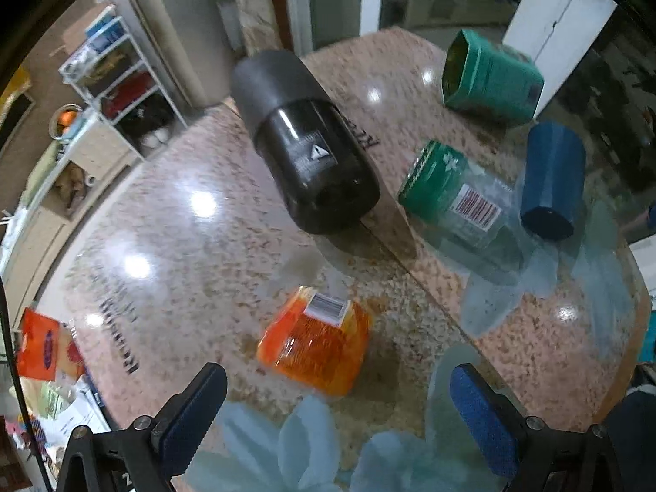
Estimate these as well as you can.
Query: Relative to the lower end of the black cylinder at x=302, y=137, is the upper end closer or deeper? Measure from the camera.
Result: deeper
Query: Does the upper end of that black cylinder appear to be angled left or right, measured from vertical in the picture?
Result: left
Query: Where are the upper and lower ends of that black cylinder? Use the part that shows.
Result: x=252, y=54 and x=349, y=225
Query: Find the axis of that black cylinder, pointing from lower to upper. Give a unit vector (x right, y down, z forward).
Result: x=-0.43, y=-0.88, z=0.19
